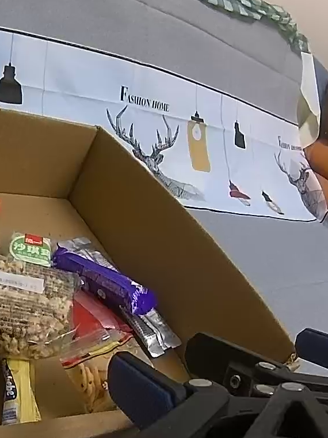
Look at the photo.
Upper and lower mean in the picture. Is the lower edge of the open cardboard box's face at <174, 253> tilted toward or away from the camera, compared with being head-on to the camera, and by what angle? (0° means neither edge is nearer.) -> Toward the camera by 3 degrees.
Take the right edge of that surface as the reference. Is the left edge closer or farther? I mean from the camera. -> Farther.
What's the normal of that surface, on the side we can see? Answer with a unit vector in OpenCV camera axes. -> [-0.68, -0.09, -0.73]
